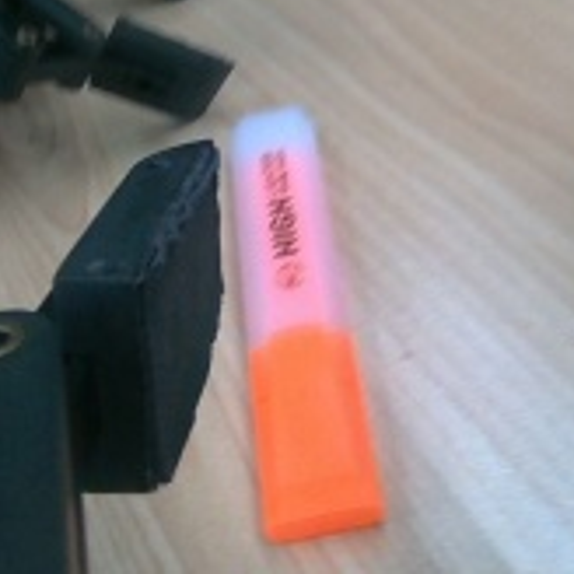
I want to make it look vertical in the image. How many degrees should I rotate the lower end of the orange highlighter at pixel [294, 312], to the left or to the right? Turn it left by 8°.
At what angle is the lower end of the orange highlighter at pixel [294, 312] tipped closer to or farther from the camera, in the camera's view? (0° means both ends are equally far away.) Closer by 33°.
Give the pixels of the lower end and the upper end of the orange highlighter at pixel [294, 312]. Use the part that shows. [325, 534] and [267, 111]
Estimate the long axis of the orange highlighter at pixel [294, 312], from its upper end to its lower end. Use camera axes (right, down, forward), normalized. [0.12, 0.84, -0.53]
